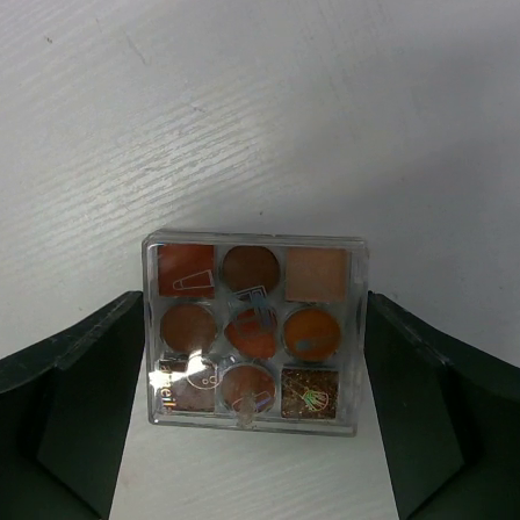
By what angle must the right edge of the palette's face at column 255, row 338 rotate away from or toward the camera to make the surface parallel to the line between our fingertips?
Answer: turn it away from the camera by 1°
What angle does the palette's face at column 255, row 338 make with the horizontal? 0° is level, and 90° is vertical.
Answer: 3°
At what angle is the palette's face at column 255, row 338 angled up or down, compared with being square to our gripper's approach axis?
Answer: up by 39°
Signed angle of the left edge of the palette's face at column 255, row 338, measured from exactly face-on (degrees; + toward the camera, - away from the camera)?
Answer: -2
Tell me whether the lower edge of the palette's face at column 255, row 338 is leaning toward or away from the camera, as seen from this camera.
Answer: away
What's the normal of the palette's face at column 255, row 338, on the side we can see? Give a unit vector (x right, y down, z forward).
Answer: (-0.03, 0.22, -0.97)
